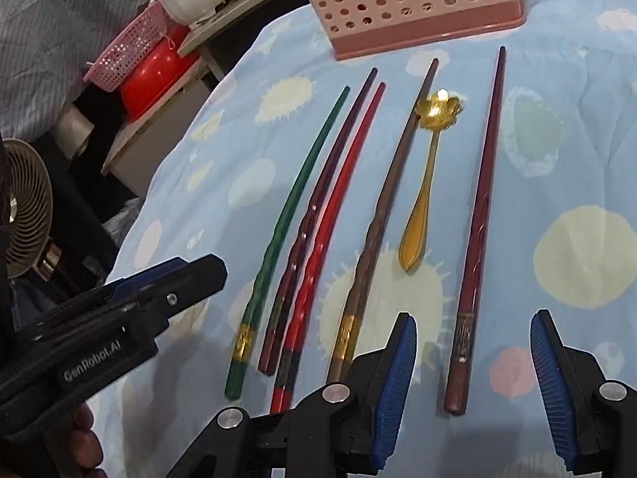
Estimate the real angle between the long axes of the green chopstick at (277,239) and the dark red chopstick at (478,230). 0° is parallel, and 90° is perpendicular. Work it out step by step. Ends: upper (348,86); lower (231,400)
Axis, lower to upper (right, down, forward): [0.29, -0.85, 0.45]
Other ends: upper (502,46); lower (453,414)
Other axis, lower to upper: [0.32, -0.86, 0.41]
Result: 3°
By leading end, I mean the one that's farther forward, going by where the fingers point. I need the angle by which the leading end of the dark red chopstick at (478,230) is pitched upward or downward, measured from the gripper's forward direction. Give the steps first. Ends: upper (502,46); lower (453,414)
Axis, lower to upper (right, down, forward): [0.32, -0.86, 0.41]
Fingers: [0.40, -0.27, 0.88]
Result: 44° upward
